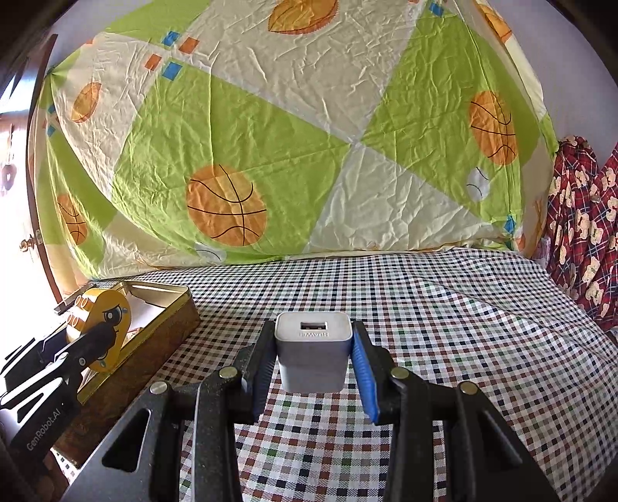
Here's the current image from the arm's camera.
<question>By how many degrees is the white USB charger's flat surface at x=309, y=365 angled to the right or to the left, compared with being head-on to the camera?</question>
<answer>0°.</answer>
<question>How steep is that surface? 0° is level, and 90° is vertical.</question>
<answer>87°.</answer>
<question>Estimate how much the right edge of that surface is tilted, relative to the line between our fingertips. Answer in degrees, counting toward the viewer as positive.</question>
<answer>0</answer>
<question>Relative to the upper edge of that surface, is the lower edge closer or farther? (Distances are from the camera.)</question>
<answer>Farther.</answer>
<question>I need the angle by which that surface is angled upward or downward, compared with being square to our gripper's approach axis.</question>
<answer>12° down.</answer>
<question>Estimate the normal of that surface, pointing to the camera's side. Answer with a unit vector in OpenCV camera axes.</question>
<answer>(-0.01, 0.40, -0.92)</answer>
